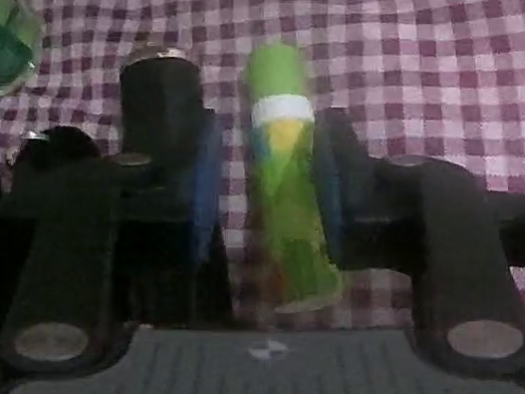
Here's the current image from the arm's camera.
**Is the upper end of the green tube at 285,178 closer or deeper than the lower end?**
deeper

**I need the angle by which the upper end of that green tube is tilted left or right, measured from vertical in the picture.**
6° left

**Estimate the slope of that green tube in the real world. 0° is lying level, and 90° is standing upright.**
1°

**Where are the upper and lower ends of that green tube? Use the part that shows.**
271,44 and 299,311

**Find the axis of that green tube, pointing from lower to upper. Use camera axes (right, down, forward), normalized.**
x=-0.08, y=-0.94, z=0.33

